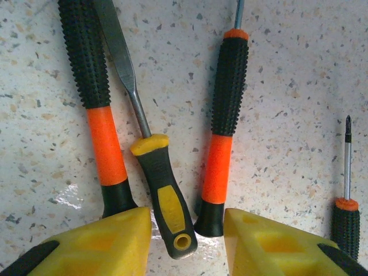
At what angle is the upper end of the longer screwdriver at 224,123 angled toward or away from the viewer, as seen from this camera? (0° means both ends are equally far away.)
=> Toward by 5 degrees
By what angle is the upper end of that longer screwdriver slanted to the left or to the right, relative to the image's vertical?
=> Right by 7 degrees
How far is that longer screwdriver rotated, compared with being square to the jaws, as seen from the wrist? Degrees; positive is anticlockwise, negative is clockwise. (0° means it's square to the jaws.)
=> -6
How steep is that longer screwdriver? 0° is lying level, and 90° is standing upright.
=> 0 degrees
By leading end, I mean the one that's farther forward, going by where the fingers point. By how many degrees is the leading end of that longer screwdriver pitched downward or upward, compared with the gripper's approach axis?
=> Up by 71 degrees
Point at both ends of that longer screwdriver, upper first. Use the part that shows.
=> 240,0 and 209,237
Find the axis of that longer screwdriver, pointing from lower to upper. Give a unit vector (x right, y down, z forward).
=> [0.10, -0.98, -0.15]
